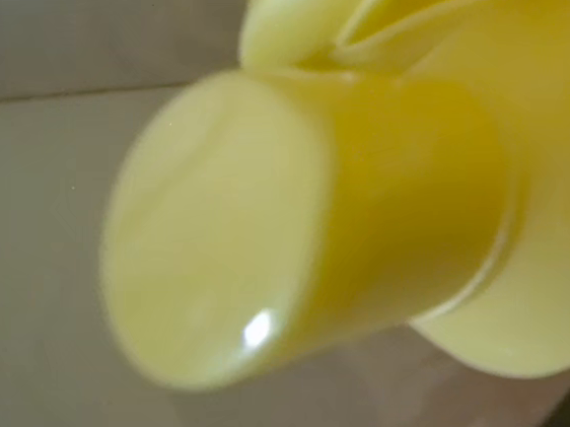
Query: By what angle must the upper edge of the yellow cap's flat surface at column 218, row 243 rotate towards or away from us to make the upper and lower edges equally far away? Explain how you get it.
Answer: Normal (right, down, forward): x=-0.80, y=0.05, z=-0.60
Result: turn it 6° away from us
